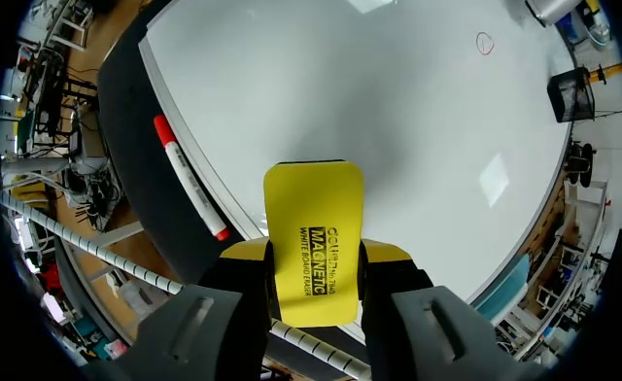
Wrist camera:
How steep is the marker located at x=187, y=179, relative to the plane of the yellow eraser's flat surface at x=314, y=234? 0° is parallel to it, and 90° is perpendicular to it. 2 degrees
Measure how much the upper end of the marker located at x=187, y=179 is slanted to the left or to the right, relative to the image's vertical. left by 29 degrees
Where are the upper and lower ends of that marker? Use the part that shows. x=158, y=115 and x=225, y=238
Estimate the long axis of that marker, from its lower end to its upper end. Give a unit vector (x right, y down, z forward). (-0.58, -0.80, -0.11)
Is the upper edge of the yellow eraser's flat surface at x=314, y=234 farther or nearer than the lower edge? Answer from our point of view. nearer
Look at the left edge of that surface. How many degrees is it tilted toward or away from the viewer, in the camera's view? away by 1 degree
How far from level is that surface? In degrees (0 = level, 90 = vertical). 4 degrees
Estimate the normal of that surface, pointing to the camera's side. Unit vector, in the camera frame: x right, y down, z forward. (-0.03, 0.10, -0.99)
